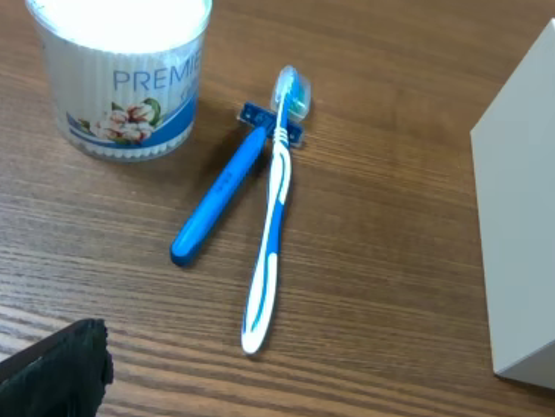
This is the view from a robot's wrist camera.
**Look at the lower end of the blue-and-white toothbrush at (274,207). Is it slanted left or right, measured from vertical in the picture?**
left

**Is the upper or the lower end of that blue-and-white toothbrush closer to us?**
the lower end

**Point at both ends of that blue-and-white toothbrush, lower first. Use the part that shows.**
(254,355) and (294,67)

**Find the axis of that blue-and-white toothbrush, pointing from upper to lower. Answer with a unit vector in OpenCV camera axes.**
[-0.11, 0.84, -0.54]

